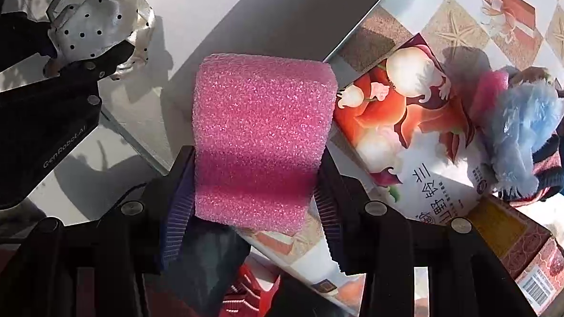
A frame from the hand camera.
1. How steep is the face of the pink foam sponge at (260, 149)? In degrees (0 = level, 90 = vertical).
16°.
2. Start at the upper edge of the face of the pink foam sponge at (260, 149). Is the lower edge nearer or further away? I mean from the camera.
Further away.
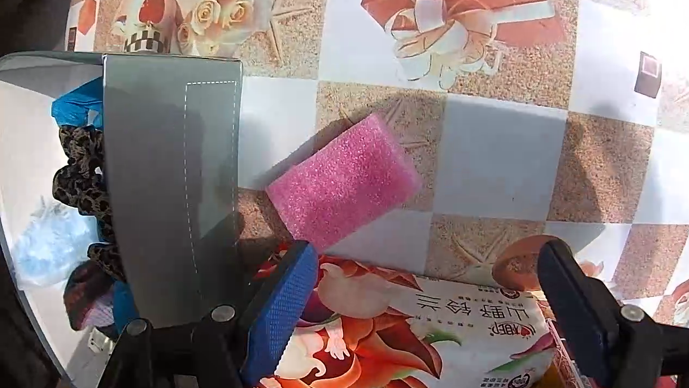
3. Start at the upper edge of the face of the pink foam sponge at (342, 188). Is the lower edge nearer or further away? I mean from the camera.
Further away.
